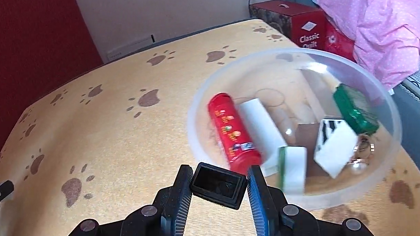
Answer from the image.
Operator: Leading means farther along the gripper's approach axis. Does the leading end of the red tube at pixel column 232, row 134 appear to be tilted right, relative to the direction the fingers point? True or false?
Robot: False
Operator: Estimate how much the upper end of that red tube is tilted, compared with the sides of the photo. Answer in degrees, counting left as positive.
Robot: 22
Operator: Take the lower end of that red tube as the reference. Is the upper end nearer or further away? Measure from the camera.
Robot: Further away
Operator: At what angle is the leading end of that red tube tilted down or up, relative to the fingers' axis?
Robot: Up by 27°
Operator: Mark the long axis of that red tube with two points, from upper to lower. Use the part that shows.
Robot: column 216, row 94 and column 249, row 173
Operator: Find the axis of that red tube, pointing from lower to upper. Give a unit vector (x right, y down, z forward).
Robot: (-0.22, -0.66, 0.72)
